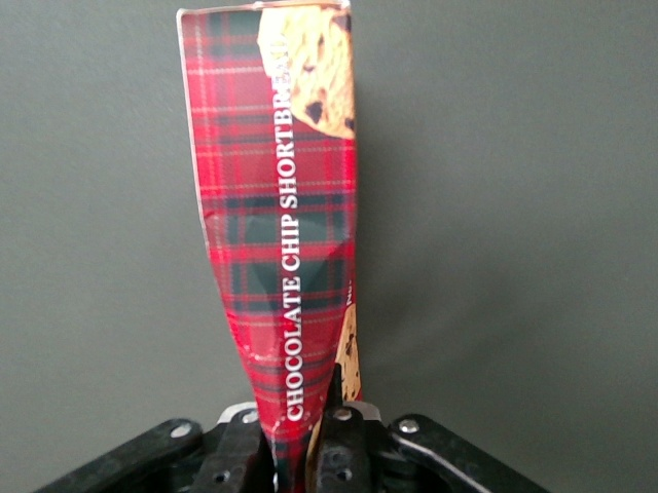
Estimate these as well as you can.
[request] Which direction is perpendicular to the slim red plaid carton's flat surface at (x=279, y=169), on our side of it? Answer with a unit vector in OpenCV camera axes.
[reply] x=0.01, y=0.16, z=-0.99
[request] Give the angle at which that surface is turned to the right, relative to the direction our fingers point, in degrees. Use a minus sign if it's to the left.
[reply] 1
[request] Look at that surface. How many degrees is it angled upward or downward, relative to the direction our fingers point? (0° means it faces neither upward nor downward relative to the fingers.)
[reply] 1° downward.
